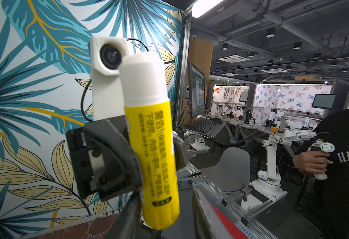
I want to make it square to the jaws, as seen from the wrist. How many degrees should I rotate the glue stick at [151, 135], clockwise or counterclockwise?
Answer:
Turn it 8 deg clockwise
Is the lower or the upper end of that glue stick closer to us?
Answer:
Upper
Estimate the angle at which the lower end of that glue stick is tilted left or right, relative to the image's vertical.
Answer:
9 deg right
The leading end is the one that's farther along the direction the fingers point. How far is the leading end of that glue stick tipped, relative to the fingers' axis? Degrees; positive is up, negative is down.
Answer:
75
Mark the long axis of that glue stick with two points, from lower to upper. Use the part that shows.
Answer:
[165, 228] and [138, 53]
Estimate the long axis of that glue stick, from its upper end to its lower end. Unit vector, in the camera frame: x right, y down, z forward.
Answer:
[0.12, 0.97, 0.21]
